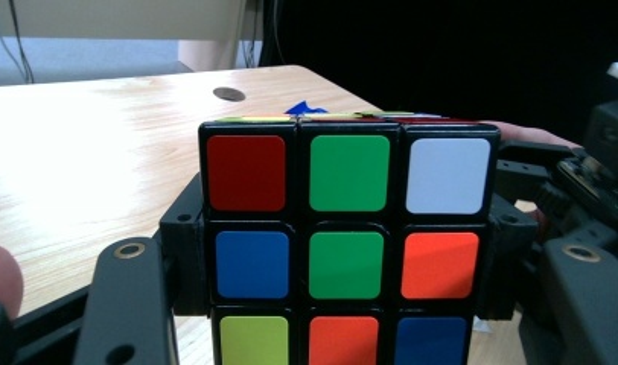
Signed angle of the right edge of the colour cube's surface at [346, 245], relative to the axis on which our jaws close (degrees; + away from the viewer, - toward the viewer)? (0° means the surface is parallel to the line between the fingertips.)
-3
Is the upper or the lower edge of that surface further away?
the lower edge
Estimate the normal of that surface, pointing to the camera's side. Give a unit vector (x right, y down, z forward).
[-0.01, 0.18, -0.98]
